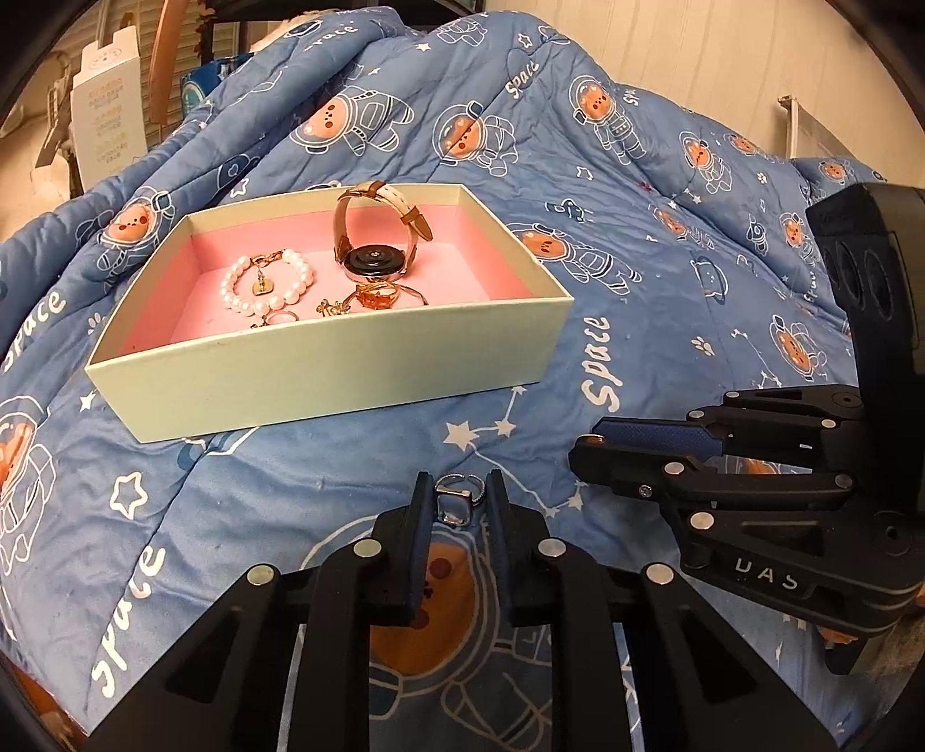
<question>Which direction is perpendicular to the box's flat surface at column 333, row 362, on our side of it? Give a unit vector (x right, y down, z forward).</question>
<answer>x=0.31, y=0.71, z=-0.63</answer>
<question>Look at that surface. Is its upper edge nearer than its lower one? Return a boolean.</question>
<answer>True</answer>
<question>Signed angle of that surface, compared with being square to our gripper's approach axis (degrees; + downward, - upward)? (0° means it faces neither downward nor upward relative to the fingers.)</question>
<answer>35</answer>
